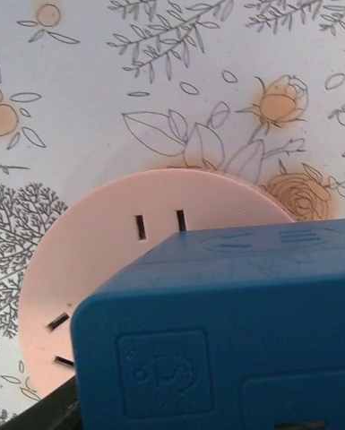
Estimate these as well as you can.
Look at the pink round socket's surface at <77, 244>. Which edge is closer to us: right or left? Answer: The right edge
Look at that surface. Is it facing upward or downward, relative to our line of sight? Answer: Downward
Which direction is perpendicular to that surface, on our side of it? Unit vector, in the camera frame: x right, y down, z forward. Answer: x=-0.30, y=0.08, z=-0.95
